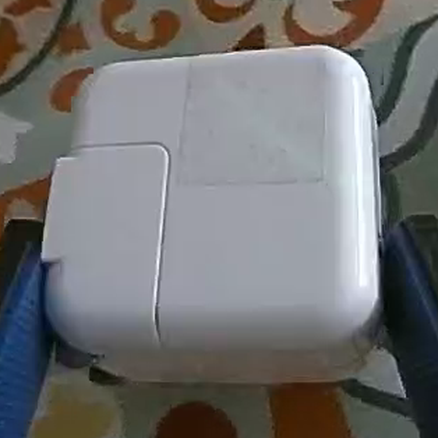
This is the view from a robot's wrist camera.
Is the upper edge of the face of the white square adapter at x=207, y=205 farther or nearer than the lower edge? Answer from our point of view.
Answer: farther
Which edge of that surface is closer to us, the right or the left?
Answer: the right edge
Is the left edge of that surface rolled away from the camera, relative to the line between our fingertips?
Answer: yes
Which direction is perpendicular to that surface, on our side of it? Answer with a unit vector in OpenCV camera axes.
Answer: (-0.18, -0.35, -0.92)
